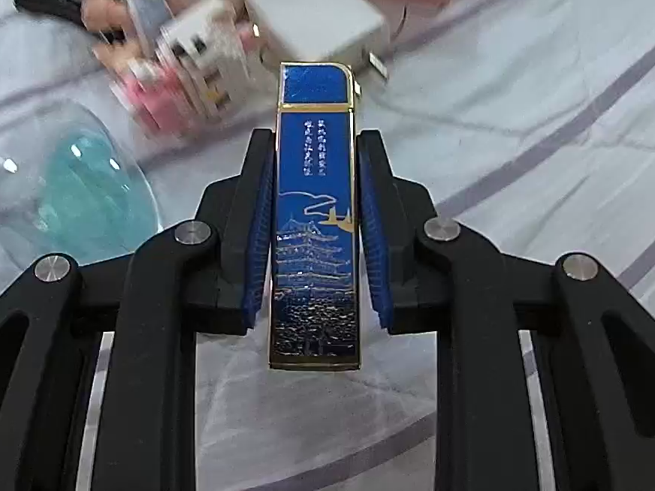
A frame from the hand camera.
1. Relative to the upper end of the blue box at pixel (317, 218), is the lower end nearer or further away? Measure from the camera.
Nearer
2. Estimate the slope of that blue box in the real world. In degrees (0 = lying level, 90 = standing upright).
1 degree
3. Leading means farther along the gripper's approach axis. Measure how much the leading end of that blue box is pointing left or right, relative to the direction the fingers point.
0 degrees
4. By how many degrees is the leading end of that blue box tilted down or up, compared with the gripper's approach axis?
33 degrees up
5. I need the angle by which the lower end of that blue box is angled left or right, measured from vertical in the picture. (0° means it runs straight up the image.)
0 degrees
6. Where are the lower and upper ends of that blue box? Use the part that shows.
(317, 370) and (316, 63)
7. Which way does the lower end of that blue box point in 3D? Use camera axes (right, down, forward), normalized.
(0.01, 0.97, -0.26)
